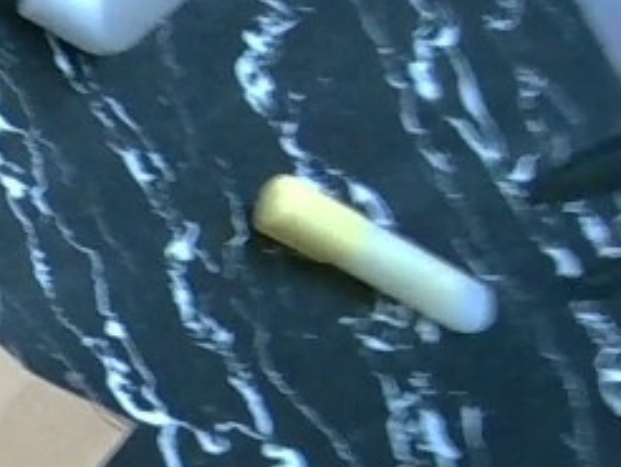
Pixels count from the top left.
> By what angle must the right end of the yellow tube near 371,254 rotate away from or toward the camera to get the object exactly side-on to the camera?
turn it toward the camera by 39°
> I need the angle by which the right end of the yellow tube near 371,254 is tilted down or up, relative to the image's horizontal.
down by 27°
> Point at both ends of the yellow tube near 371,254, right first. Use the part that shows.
496,318 and 257,195
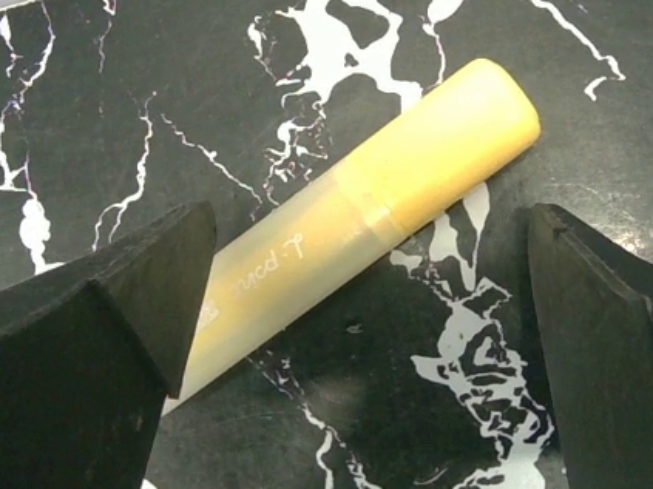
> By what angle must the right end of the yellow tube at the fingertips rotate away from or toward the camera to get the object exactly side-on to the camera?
turn it away from the camera by 13°
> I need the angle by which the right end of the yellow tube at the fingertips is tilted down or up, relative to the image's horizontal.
up by 40°
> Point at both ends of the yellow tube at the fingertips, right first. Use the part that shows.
514,82 and 146,386
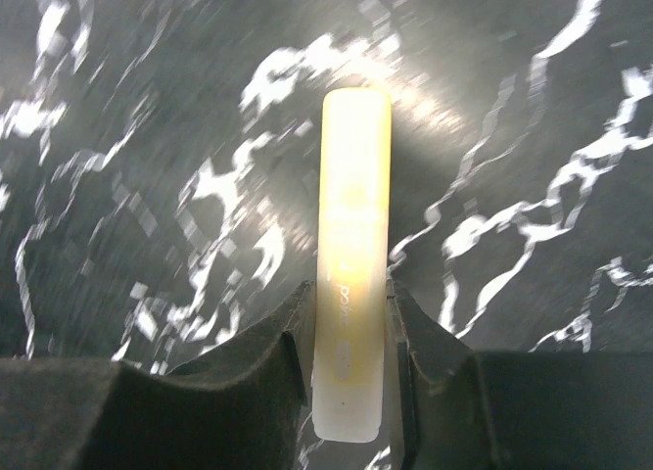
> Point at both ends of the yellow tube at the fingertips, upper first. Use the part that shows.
358,88 and 348,442
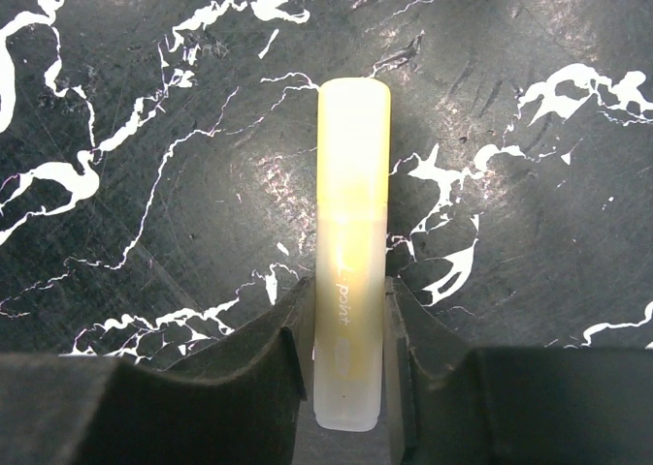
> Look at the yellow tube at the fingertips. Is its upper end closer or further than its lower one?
closer
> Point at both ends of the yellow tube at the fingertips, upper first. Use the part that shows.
354,78 and 346,431
